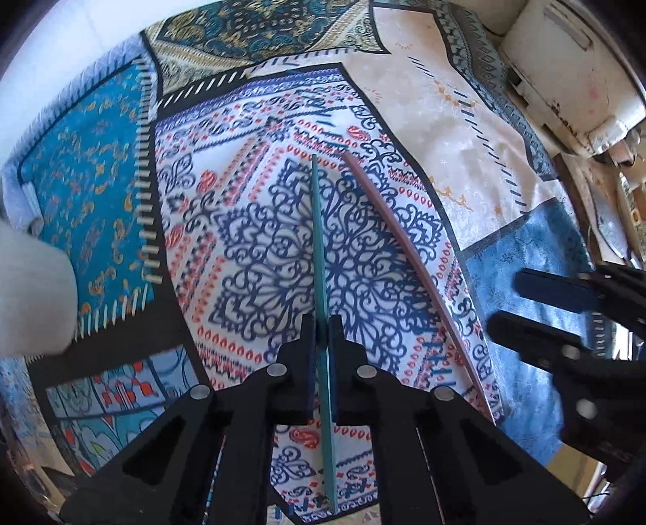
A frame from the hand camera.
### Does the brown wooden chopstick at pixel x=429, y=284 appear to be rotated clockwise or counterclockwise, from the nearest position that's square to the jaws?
counterclockwise

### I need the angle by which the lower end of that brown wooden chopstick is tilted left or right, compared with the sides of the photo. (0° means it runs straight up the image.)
right by 29 deg

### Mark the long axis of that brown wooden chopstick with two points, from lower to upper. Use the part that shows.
x=493, y=425 and x=343, y=152

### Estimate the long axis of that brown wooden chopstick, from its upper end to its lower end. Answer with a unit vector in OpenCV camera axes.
(0.51, 0.85, -0.09)

